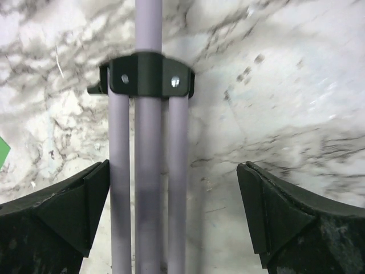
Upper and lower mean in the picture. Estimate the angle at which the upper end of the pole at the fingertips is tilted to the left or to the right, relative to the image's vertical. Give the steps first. Ends: upper column 178, row 96; lower column 176, row 273
Result: 0 degrees.
